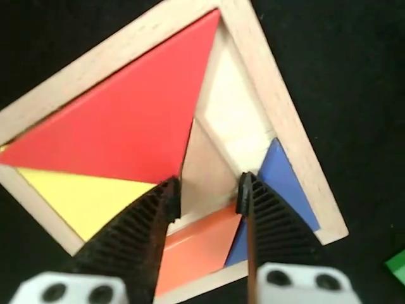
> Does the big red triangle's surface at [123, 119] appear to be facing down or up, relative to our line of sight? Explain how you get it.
Normal (right, down, forward): (0.08, 0.48, -0.87)
Result: down
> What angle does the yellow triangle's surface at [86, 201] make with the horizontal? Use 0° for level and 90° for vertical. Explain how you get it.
Normal (right, down, forward): (0.03, 0.44, -0.90)
Up: (0.03, 0.43, -0.90)
Result: 1 deg
